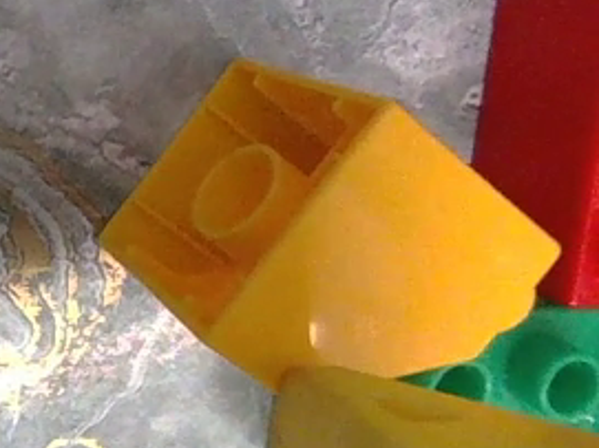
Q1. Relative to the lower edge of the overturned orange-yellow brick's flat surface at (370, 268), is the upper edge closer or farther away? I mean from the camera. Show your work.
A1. Normal (right, down, forward): (0.49, 0.27, -0.83)
Result: closer

